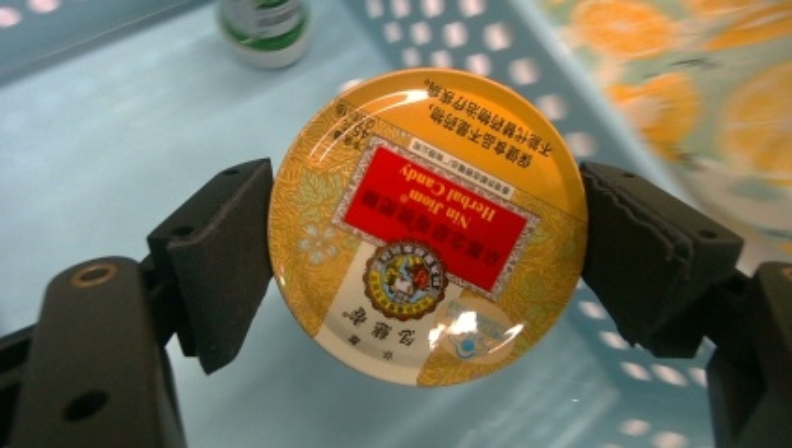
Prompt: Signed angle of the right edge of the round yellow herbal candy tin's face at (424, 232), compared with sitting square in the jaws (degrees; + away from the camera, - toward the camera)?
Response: 3

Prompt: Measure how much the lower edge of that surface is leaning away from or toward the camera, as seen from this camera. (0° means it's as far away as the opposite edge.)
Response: Away by 5 degrees

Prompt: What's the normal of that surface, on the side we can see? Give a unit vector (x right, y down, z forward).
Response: [0.04, 0.06, -1.00]

